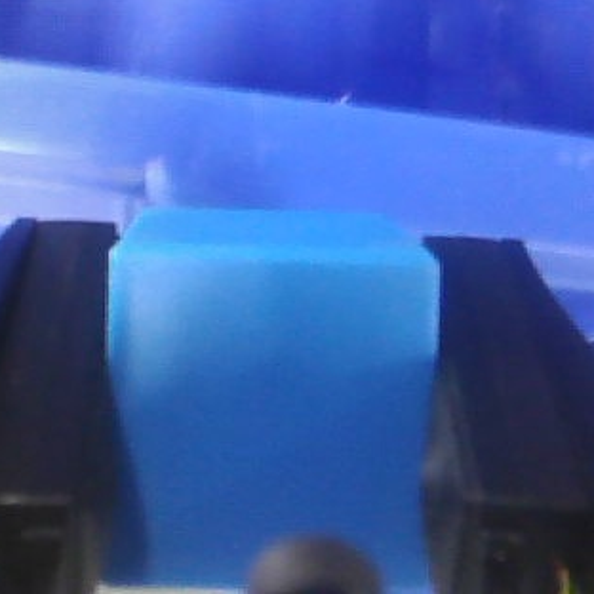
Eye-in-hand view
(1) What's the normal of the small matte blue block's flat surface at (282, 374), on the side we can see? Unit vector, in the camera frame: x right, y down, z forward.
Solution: (0.11, 0.26, -0.96)
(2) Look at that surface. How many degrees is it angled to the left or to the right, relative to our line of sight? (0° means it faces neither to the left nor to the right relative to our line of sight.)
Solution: To the right by 6°.
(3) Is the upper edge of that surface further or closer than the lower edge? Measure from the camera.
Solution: Closer.
